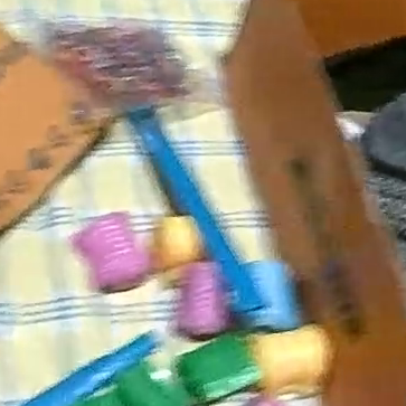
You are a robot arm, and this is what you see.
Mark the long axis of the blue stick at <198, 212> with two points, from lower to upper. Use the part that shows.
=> <261, 316> and <134, 108>
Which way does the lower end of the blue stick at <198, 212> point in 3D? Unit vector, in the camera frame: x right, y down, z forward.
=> x=0.43, y=0.69, z=-0.59
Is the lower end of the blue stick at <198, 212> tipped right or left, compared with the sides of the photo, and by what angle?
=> Right by 31°
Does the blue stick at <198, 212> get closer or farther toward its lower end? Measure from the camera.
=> Closer
